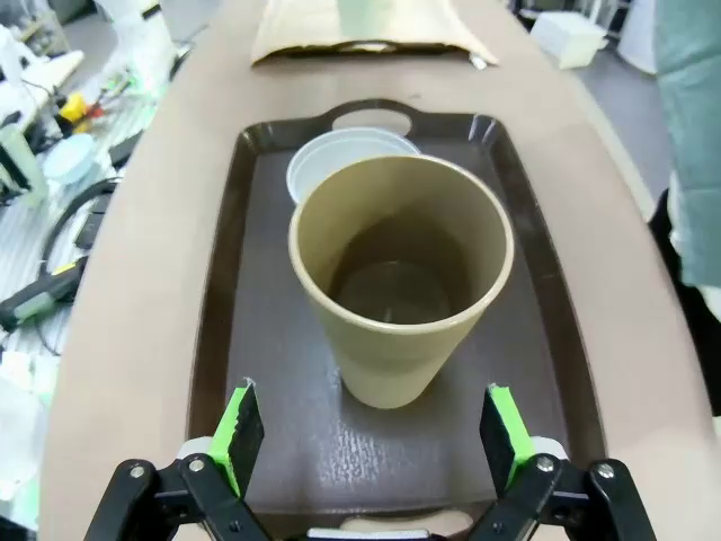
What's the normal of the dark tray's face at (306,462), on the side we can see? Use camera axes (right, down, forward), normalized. (-0.03, -0.54, -0.84)
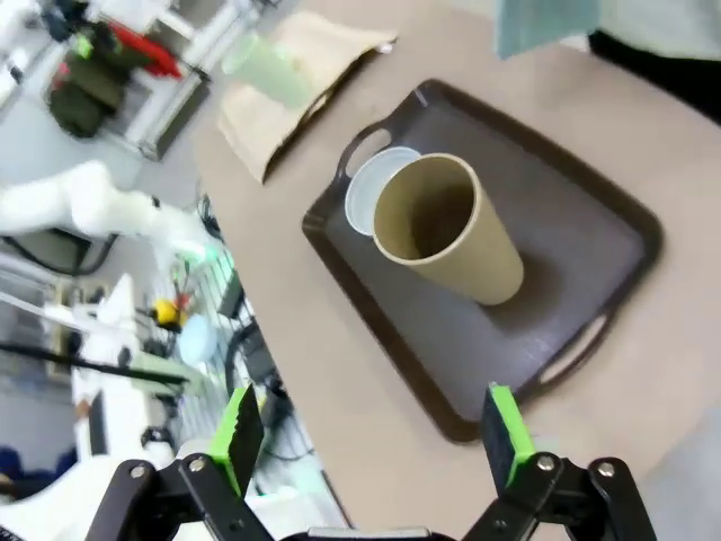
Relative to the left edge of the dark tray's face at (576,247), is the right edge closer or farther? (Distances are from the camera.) closer
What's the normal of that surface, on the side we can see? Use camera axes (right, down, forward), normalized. (-0.59, -0.30, -0.75)
